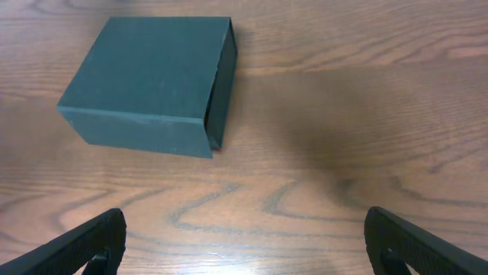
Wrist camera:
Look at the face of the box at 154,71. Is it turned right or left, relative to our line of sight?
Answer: Left.
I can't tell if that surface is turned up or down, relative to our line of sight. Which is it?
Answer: Up.
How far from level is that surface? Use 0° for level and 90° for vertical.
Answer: 6 degrees.
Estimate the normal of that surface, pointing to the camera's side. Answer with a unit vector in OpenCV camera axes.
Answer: x=-0.12, y=-0.44, z=-0.89
